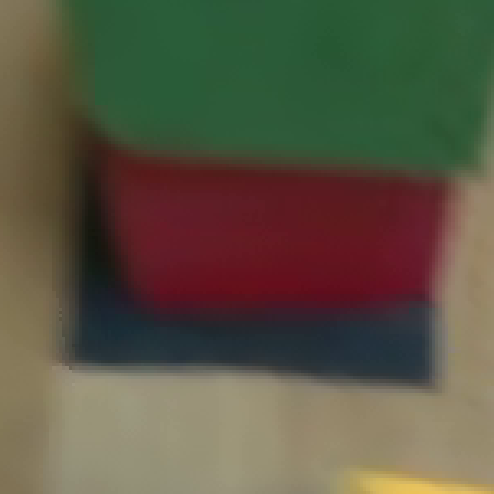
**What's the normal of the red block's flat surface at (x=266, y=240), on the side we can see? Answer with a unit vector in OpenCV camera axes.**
x=0.01, y=0.81, z=-0.58

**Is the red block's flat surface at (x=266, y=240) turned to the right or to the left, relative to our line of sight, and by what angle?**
right by 1 degree

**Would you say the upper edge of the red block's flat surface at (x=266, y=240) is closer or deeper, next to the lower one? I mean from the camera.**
closer

